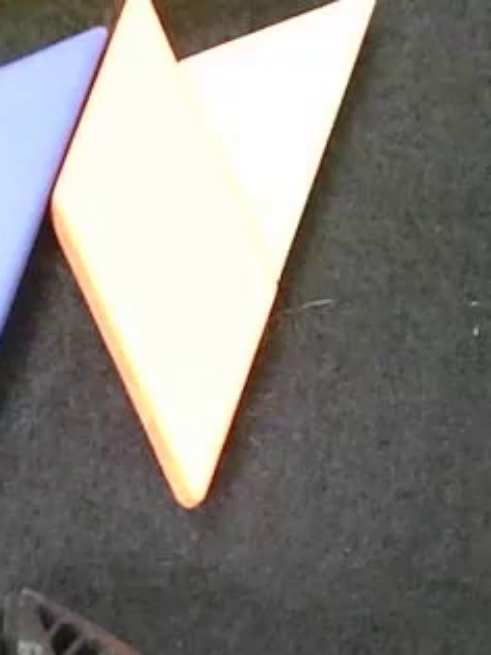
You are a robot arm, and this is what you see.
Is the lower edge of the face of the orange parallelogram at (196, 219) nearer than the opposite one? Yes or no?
Yes.
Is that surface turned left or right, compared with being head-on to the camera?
Right.
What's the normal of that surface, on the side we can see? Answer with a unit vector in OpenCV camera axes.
(0.35, -0.21, -0.91)
